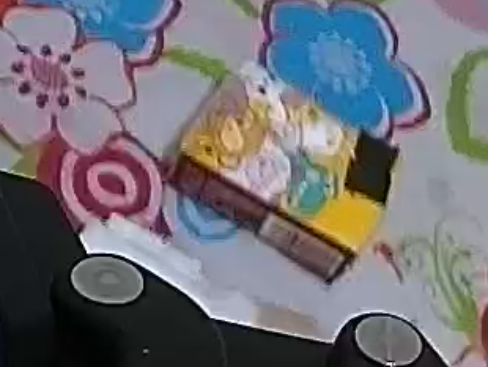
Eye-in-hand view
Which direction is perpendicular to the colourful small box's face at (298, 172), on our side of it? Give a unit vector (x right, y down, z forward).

(0.33, -0.58, -0.74)

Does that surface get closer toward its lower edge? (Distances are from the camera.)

yep

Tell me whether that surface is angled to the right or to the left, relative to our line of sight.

to the right

